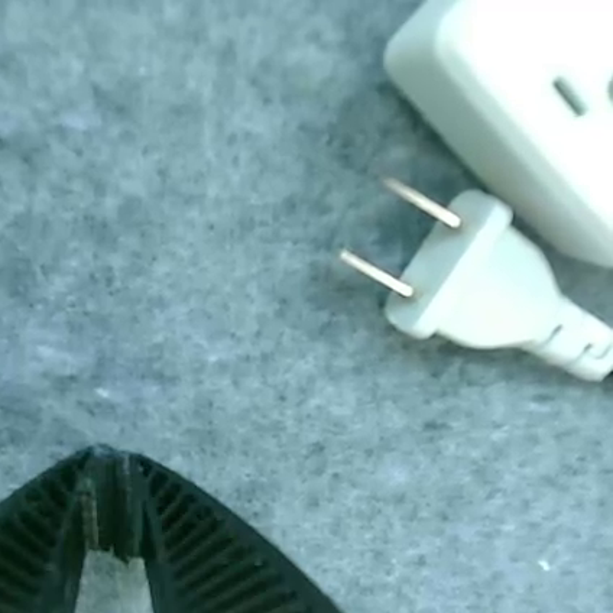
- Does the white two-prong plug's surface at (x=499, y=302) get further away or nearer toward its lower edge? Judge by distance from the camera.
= Further away.
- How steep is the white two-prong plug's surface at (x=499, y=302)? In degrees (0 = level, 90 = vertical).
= 12°.
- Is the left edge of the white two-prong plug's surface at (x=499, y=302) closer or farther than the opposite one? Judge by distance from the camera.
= Closer.
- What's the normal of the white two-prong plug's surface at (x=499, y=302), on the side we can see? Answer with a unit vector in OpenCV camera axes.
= [0.37, 0.33, -0.87]
